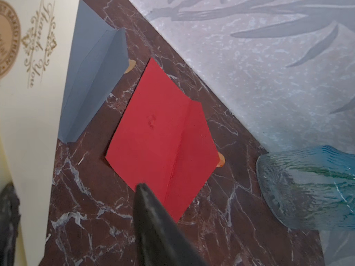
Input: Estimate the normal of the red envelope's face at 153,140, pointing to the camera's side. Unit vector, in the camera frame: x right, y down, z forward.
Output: (0.79, -0.24, -0.57)
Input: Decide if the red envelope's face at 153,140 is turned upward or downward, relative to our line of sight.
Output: Up.
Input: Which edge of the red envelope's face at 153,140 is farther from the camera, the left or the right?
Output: Right.
